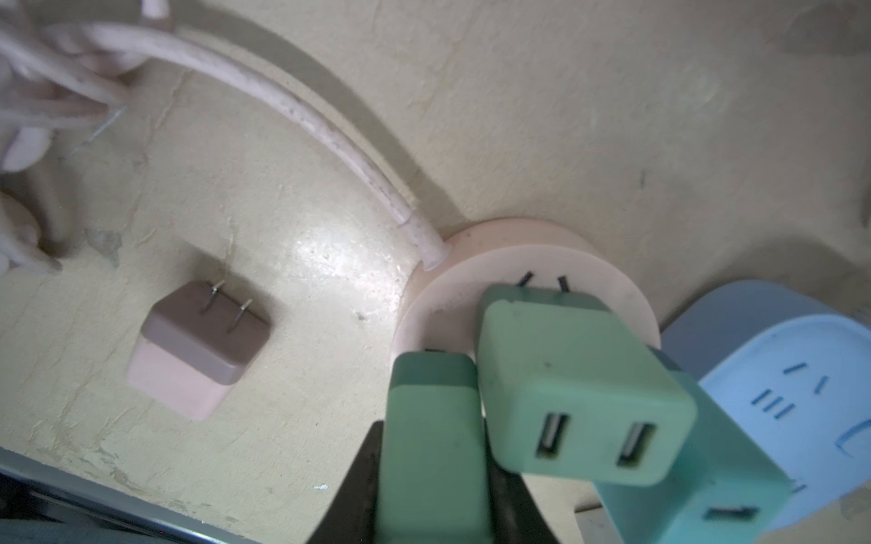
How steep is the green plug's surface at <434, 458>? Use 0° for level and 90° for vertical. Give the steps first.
Normal (right, down, forward): (0.02, -0.82, -0.57)
Up: (-0.02, 0.43, -0.90)
Result: 81°.

